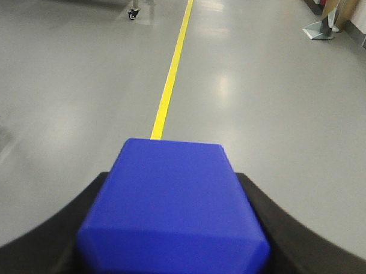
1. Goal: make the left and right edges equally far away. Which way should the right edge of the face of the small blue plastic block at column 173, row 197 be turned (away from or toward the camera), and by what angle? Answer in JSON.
{"turn": "toward", "degrees": 6}
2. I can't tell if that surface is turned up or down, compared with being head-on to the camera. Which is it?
up
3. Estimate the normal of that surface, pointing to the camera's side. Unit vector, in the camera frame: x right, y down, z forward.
[0.07, -0.91, -0.40]
